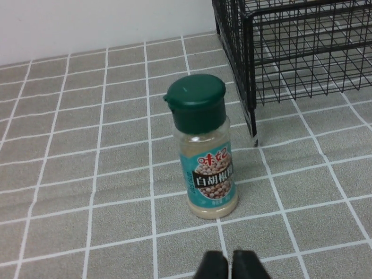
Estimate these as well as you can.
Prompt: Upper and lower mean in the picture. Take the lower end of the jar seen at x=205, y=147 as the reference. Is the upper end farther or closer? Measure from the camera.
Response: Closer.

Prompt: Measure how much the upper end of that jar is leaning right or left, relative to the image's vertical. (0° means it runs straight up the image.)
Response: 8° left.

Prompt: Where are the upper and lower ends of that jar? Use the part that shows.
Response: x=194, y=74 and x=215, y=218

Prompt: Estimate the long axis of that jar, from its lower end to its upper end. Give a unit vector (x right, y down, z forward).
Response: [-0.14, -0.81, -0.57]

